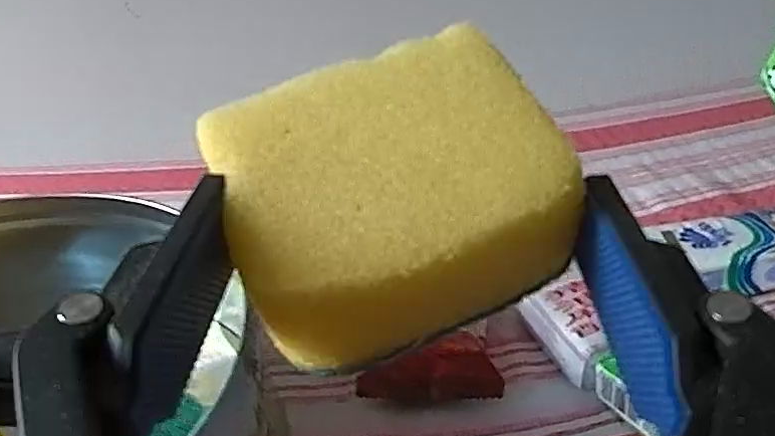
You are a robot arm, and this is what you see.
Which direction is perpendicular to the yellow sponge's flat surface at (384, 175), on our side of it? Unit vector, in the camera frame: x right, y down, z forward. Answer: (-0.10, -0.54, -0.83)
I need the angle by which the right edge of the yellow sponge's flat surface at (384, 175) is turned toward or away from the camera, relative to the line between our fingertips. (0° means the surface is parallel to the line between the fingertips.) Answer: toward by 5 degrees
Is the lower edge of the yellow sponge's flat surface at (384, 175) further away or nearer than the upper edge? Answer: nearer
